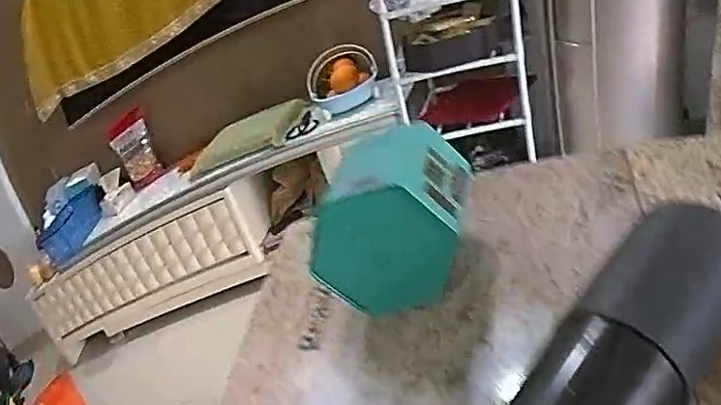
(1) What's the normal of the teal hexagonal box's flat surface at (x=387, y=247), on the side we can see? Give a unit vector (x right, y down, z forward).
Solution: (-0.22, 0.54, -0.81)
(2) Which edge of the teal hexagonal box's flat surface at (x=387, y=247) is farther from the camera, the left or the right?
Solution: The left edge.
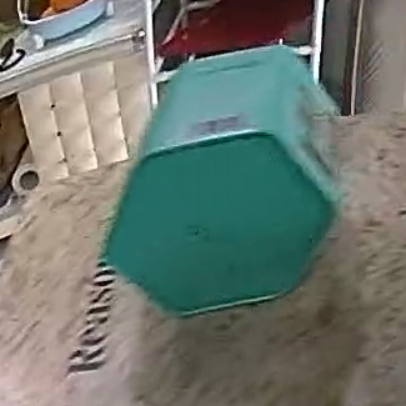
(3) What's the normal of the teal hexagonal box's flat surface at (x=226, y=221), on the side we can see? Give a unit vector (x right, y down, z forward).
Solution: (-0.08, 0.58, -0.81)
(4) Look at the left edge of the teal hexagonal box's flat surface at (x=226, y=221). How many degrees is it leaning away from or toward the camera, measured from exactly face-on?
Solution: 4 degrees away from the camera.
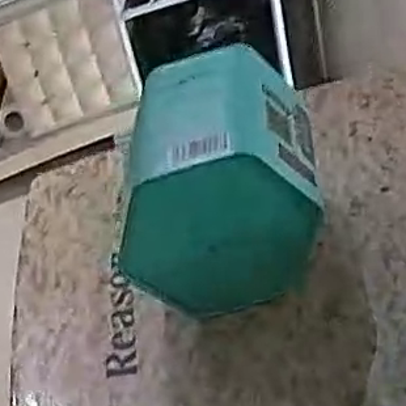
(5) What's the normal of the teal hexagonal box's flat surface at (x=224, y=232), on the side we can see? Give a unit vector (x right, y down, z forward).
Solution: (0.02, 0.66, -0.75)
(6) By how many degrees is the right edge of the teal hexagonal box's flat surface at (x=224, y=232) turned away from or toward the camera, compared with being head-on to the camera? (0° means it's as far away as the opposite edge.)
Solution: 4 degrees away from the camera.
